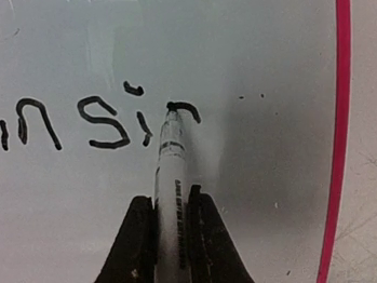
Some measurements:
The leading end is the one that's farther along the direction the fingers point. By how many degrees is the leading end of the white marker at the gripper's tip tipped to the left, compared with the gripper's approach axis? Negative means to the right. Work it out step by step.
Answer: Ends: upper 171,110; lower 171,282
Axis, lower to upper (right, down, forward): [-0.04, -0.46, 0.89]
Fingers: [-0.04, -0.70, 0.71]
Result: 0
